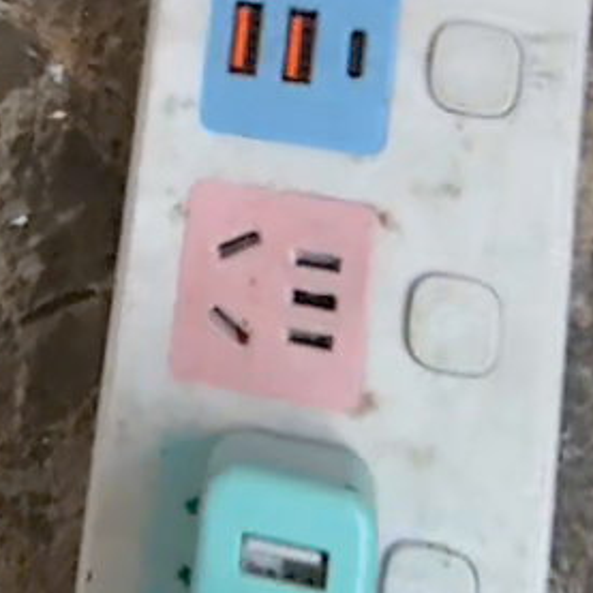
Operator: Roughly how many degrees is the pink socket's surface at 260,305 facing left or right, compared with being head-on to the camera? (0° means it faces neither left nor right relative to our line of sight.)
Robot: 4° left.
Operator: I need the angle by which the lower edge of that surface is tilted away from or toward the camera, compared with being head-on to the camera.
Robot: 3° away.
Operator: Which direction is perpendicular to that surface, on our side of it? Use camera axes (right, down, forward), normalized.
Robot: (-0.04, 0.05, -1.00)
